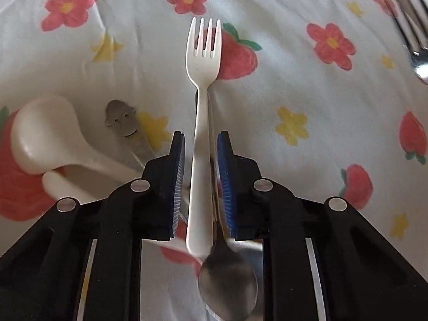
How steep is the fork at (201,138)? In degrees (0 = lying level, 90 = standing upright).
5°
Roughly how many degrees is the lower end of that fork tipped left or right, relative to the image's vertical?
left by 1°
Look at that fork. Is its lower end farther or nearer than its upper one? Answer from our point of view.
nearer
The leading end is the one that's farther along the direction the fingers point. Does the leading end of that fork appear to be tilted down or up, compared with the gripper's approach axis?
up
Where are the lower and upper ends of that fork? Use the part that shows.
(199,258) and (204,17)
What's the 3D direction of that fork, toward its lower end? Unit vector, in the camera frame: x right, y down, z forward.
x=0.00, y=0.96, z=-0.28
